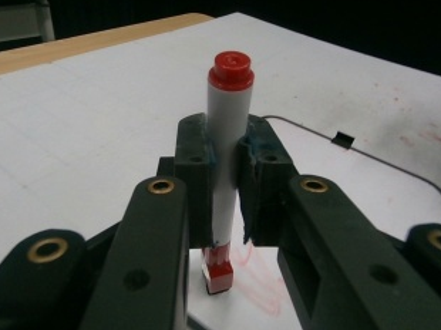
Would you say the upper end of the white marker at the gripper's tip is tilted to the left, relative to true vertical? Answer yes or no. Yes.
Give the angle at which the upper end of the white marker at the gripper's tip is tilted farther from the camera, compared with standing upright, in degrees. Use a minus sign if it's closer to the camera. 7
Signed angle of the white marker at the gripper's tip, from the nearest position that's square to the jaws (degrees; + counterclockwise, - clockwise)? -1
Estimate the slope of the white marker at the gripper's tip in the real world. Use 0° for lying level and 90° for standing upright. 79°.
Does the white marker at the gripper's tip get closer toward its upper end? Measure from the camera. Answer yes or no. Yes.
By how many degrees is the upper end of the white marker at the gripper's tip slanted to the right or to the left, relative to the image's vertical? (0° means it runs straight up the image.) 3° to the right.
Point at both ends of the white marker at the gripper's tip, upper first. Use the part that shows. (231, 51) and (216, 294)
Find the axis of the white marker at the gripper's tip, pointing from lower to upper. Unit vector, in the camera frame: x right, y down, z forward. [0.05, -0.86, -0.51]
